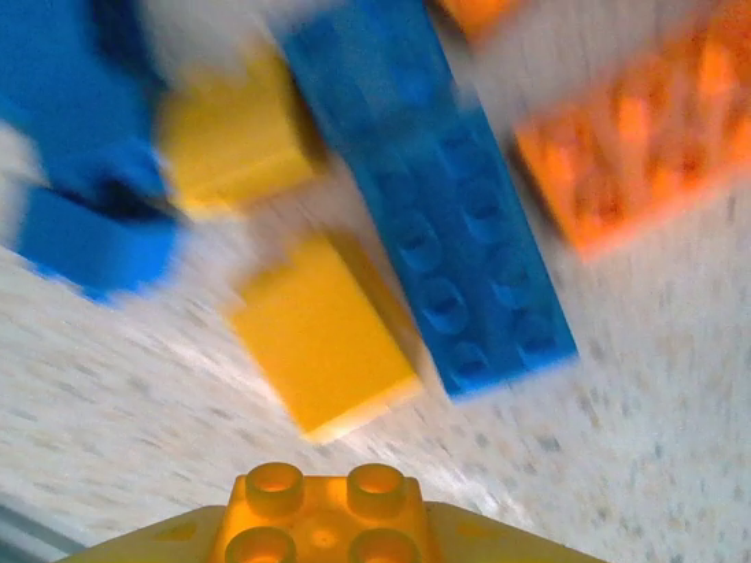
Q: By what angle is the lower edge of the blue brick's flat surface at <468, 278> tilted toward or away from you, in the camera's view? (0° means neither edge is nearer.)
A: Away from me by 7°.
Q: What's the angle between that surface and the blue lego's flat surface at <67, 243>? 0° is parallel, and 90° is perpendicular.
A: 3°.
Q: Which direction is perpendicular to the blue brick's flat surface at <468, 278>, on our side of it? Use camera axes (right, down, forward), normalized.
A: [-0.09, 0.13, -0.99]
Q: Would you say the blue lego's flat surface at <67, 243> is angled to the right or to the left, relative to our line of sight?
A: To the left.
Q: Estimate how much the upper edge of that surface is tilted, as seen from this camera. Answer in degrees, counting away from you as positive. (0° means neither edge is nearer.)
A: -7
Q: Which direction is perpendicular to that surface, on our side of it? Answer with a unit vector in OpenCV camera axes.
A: [-0.14, 0.14, -0.98]
